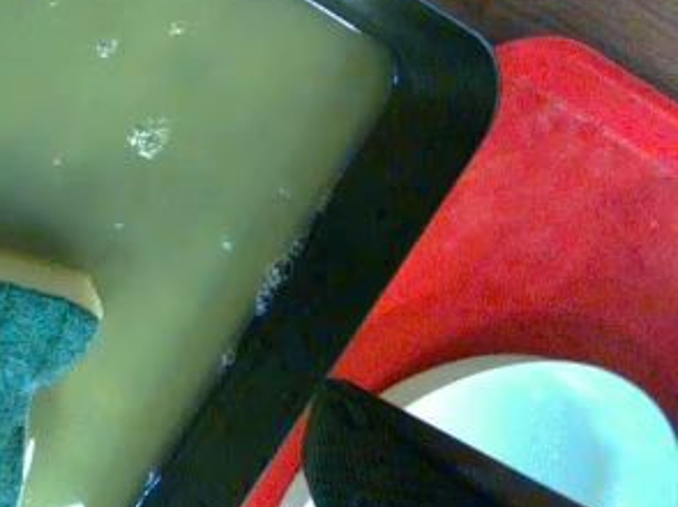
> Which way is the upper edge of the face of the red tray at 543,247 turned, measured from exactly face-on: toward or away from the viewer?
toward
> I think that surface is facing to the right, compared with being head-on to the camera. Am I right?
yes
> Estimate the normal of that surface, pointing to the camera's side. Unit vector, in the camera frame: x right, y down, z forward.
[0.58, 0.37, -0.73]
